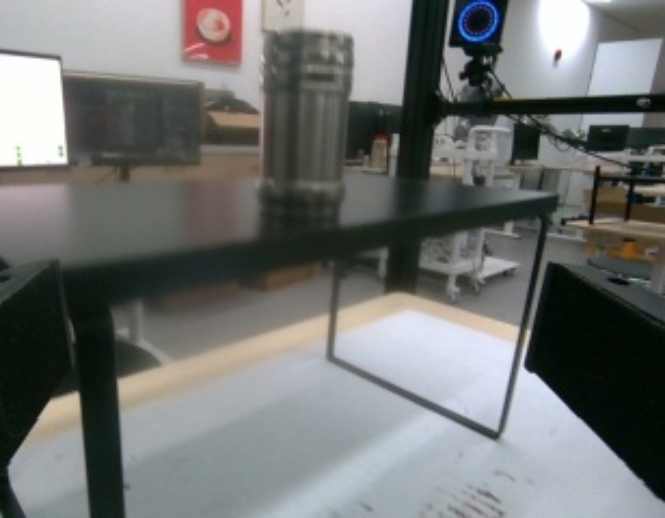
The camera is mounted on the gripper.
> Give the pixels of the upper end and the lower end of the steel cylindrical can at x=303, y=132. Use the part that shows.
x=306, y=29 and x=300, y=226
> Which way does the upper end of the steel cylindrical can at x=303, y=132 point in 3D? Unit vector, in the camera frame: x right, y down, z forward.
x=0.05, y=-0.97, z=-0.24
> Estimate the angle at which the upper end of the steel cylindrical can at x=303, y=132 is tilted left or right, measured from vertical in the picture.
2 deg right.
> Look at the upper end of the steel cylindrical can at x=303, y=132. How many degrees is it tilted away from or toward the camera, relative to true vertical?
1 deg away.
